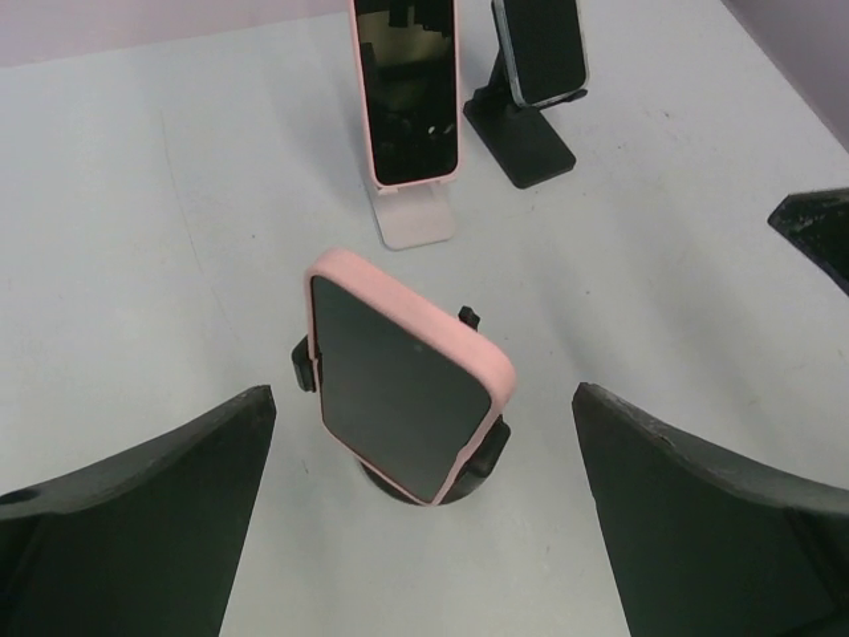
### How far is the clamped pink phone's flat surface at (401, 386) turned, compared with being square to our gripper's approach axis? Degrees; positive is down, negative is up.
2

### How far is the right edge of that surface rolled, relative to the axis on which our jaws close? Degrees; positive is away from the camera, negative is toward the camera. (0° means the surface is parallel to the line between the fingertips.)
-33

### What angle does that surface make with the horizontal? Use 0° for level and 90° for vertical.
81°

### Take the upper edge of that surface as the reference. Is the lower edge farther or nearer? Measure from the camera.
Farther

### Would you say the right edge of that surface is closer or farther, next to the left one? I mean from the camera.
Closer

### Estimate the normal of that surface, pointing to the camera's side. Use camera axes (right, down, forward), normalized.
[-0.55, 0.66, -0.51]

